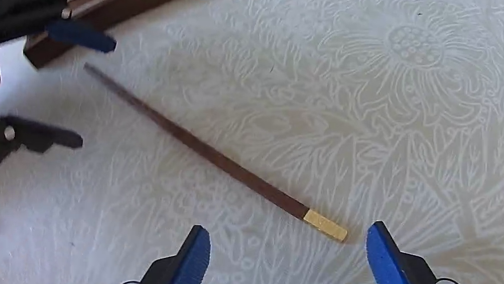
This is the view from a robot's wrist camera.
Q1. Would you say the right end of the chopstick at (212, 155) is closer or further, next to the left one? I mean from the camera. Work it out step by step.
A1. Ends: right (345, 238); left (85, 65)
Axis, left to right (right, down, forward): [0.78, 0.46, -0.42]
Result: Closer

